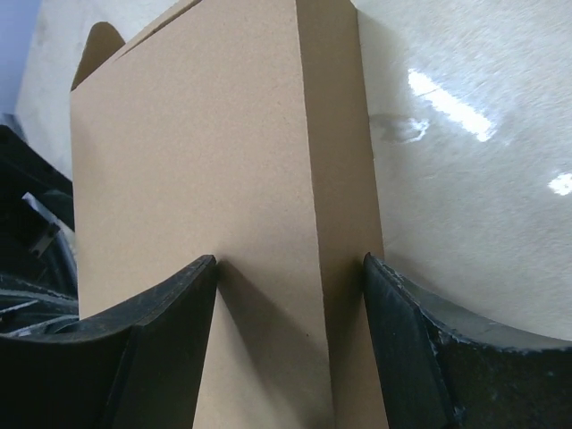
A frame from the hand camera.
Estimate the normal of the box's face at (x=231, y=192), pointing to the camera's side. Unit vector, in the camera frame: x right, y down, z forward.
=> x=-0.61, y=-0.01, z=-0.79
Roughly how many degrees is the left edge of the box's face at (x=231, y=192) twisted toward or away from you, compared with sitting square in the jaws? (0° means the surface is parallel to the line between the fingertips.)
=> Away by 36°
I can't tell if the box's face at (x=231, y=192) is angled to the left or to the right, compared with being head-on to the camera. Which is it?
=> Left
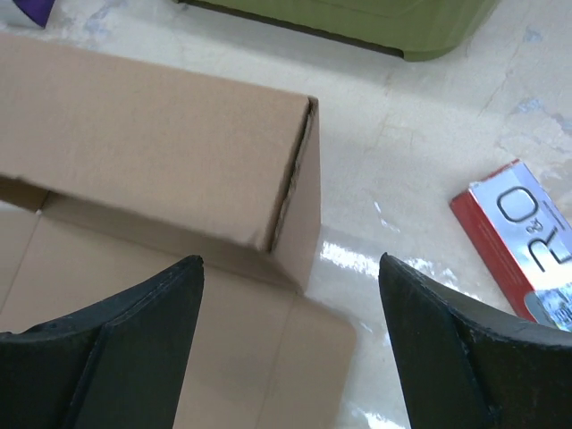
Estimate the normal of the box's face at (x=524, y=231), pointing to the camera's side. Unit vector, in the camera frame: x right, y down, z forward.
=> x=-0.14, y=-0.23, z=-0.96
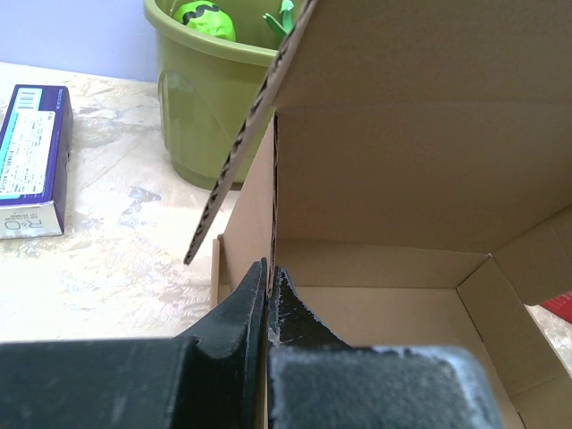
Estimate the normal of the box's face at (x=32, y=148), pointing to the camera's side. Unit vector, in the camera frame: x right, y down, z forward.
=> x=0.23, y=-0.68, z=-0.70
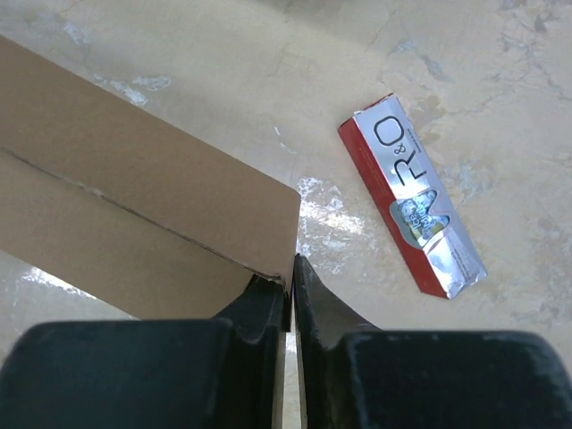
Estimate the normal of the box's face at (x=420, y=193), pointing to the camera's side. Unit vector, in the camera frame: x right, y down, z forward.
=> x=0.13, y=-0.04, z=-0.99
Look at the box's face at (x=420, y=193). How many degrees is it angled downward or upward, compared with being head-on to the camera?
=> Up by 6°
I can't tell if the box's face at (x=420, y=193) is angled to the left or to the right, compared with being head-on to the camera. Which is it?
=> Right
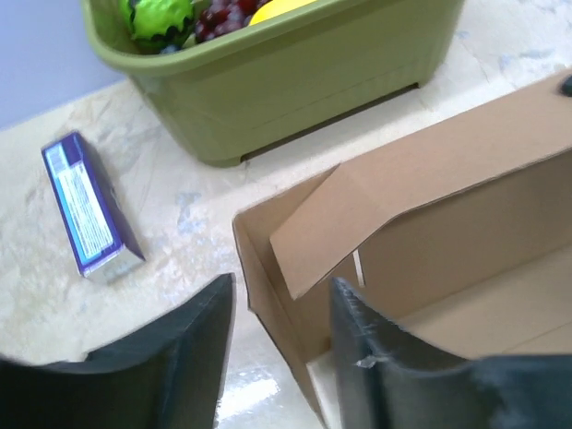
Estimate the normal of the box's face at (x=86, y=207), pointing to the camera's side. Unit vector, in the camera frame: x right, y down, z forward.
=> x=-0.17, y=-0.45, z=-0.88
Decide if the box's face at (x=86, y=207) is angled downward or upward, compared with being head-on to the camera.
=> Up
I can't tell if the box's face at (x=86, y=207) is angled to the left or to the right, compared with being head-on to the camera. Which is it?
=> Left
